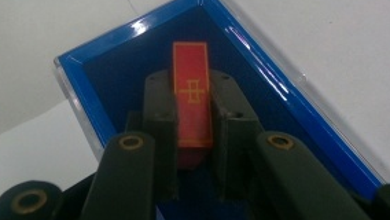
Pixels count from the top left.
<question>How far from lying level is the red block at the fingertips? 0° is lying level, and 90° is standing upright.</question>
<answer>1 deg</answer>
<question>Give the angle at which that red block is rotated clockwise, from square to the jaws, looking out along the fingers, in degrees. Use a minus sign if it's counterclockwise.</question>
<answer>-2</answer>
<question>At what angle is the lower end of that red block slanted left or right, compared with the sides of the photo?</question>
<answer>right by 4 deg</answer>
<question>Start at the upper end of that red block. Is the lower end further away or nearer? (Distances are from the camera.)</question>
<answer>nearer</answer>
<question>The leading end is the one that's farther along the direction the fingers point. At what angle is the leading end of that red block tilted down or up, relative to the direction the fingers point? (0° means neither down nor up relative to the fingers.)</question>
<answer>up by 47 deg</answer>
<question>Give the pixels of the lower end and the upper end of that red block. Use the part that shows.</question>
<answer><197, 168> and <188, 42></answer>
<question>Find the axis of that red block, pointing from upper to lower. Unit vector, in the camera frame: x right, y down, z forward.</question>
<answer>x=0.07, y=0.95, z=-0.31</answer>
